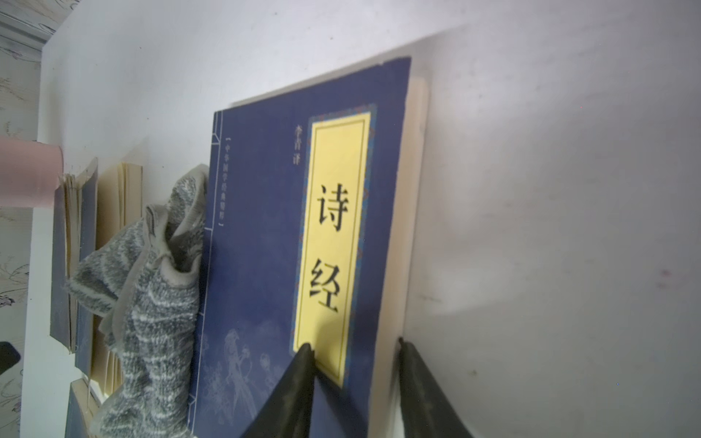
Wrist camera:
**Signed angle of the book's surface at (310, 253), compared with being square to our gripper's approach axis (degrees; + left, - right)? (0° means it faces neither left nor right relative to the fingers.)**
37

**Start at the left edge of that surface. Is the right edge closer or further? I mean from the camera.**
closer

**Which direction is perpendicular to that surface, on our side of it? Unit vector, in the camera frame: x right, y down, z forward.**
(-0.55, -0.03, -0.84)

